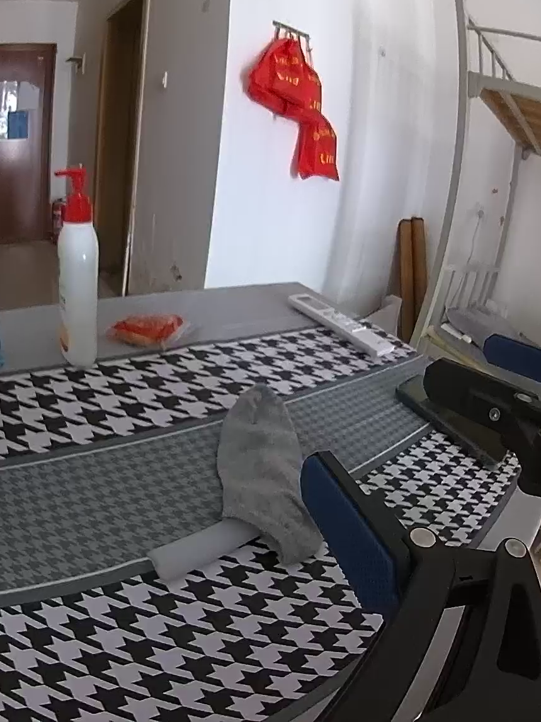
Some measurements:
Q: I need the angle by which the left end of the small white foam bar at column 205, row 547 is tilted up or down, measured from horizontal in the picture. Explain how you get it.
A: Ends: left column 154, row 570; right column 253, row 522
Result: 26° down
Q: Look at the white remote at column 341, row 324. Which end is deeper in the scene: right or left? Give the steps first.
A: Ends: right column 390, row 356; left column 290, row 293
Axis, left to right (right, down, forward): x=0.61, y=0.49, z=-0.62
Result: left
